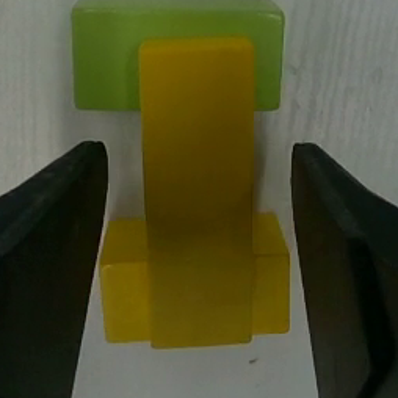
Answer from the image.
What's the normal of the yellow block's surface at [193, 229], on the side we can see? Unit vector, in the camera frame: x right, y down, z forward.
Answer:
[0.07, 0.39, -0.92]
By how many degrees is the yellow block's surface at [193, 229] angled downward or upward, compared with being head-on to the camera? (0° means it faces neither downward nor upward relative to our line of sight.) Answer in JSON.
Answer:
{"direction": "down", "degrees": 26}
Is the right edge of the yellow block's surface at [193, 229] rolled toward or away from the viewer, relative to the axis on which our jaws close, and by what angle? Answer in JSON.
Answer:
{"direction": "away", "degrees": 6}
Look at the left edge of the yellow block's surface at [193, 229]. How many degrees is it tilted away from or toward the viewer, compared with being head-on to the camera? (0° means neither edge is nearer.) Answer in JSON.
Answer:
{"direction": "toward", "degrees": 4}
